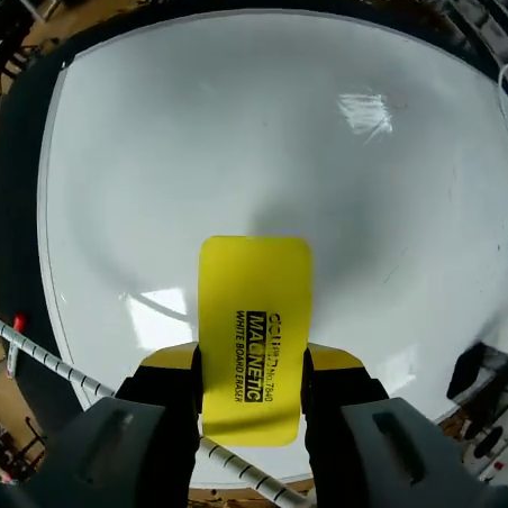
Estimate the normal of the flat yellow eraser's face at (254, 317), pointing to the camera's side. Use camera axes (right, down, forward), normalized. (0.05, -0.10, -0.99)
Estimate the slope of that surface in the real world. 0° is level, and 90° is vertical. 8°
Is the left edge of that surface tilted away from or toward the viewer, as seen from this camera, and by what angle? toward by 3°
